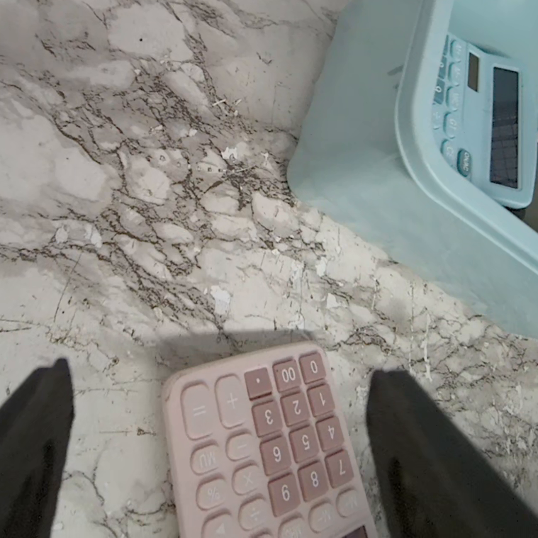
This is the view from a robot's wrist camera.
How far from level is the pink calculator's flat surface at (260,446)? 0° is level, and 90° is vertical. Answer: 4 degrees
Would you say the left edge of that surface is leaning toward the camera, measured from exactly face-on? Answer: yes
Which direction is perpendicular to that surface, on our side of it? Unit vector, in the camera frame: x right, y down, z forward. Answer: x=0.50, y=-0.08, z=-0.86
